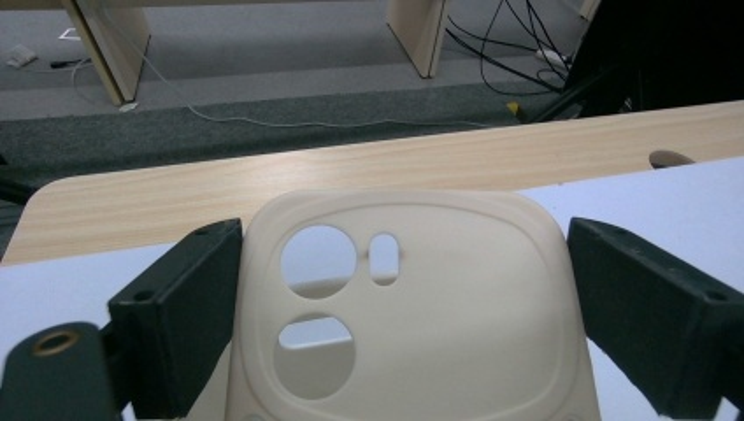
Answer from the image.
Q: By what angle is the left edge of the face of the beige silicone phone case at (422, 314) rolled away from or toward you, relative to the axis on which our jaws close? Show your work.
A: Normal (right, down, forward): x=0.00, y=-0.16, z=-0.99
Line between the fingertips: x=1.00, y=0.00, z=0.00
Result: 0 degrees
